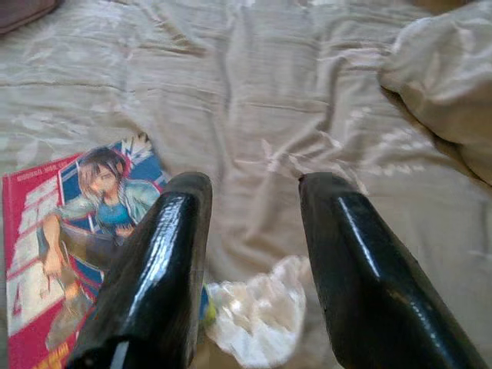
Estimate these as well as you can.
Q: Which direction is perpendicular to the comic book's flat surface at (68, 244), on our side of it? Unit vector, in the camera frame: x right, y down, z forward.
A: (0.02, -0.56, -0.83)
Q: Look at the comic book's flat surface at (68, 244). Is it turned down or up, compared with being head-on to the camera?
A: Up
